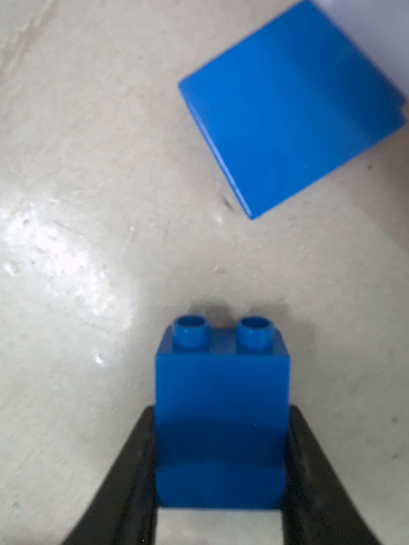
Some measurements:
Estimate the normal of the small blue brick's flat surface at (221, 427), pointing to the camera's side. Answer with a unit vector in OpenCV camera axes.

(-0.05, 0.20, -0.98)

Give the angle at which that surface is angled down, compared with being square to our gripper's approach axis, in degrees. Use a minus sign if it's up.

-21

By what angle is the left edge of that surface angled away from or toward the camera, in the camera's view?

Away from the camera by 1°.

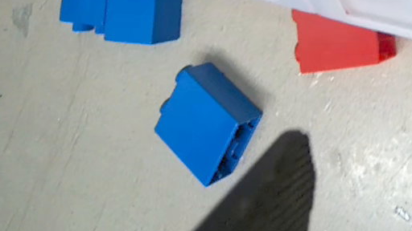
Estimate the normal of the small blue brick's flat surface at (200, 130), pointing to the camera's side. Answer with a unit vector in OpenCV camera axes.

(-0.69, 0.19, -0.70)

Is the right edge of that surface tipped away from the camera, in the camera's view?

No.

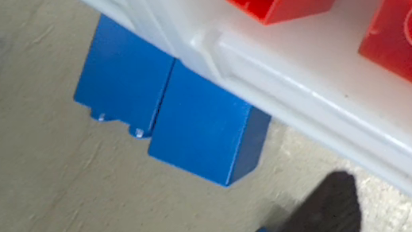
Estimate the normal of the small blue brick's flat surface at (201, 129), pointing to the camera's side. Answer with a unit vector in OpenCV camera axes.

(-0.57, 0.19, -0.80)

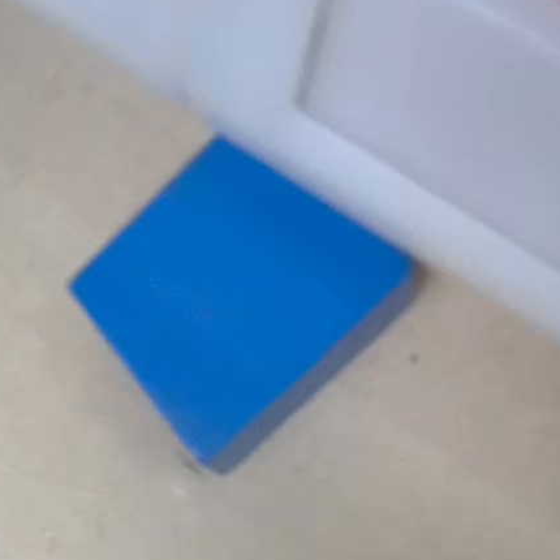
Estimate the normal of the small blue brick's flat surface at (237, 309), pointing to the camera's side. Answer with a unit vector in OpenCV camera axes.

(-0.16, -0.27, -0.95)

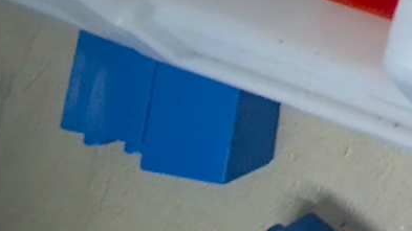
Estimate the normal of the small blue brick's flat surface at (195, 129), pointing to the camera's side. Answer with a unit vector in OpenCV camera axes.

(-0.74, 0.18, -0.65)

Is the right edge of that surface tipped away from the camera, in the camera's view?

No.

